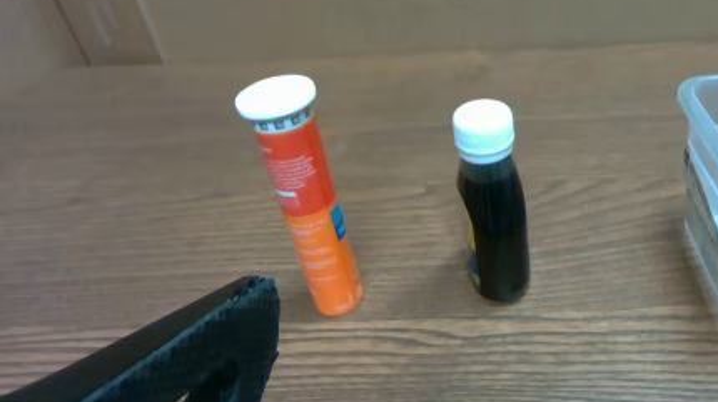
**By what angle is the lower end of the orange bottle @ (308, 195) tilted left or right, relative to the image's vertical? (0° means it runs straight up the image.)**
Right by 17 deg

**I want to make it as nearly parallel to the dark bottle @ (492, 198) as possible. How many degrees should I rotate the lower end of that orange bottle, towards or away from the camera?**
Turn it towards the camera by 9 deg

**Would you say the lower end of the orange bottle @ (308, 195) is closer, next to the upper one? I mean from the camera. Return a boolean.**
False

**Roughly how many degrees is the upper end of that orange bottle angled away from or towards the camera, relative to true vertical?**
Towards by 2 deg

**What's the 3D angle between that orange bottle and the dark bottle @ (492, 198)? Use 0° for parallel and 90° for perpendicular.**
9 deg

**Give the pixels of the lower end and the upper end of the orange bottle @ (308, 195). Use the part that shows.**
(345, 312) and (271, 77)

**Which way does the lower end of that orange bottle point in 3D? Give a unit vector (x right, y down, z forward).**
(0.20, 0.76, 0.62)

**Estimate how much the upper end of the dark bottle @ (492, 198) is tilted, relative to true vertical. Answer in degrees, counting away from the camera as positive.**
7

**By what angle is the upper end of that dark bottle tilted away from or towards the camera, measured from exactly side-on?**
Towards by 33 deg

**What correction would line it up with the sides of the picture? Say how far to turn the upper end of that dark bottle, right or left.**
Turn it right by 7 deg

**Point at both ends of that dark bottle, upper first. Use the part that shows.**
(480, 99) and (504, 302)

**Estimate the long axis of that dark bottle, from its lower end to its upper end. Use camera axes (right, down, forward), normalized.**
(-0.21, -0.85, -0.49)

